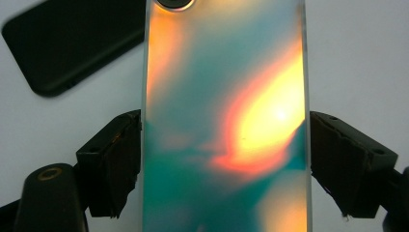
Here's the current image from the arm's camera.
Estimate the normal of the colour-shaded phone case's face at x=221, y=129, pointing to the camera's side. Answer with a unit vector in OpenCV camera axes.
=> (0.00, -0.05, -1.00)
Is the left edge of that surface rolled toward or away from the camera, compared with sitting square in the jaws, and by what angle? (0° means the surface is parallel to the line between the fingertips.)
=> 0°
